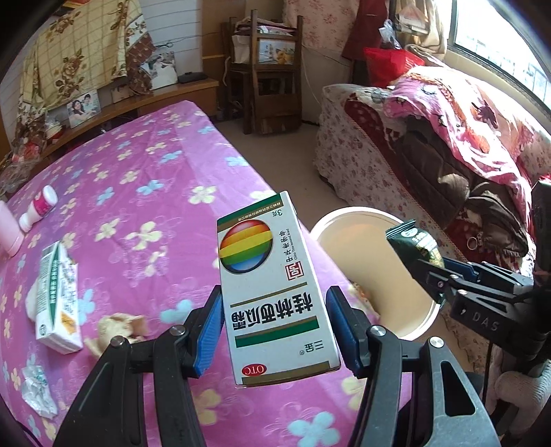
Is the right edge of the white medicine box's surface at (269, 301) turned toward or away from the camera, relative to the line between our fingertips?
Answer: toward
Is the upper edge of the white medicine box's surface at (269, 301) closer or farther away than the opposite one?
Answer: farther away
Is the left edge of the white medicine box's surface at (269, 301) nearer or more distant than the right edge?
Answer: more distant
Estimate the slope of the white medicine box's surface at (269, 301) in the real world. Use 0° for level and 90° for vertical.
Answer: 23 degrees
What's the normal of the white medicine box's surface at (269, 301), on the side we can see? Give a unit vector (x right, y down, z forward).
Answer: [-0.32, -0.55, -0.77]
